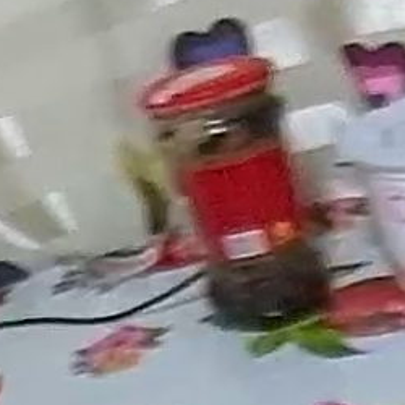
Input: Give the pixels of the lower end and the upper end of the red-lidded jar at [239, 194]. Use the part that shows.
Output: [278, 326] and [200, 63]
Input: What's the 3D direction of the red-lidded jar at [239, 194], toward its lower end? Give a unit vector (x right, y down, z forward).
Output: [0.28, 0.90, 0.34]
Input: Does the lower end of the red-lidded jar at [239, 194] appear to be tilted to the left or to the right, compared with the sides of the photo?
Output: Right
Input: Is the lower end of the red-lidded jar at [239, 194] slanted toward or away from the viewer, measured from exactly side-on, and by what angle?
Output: 21 degrees away
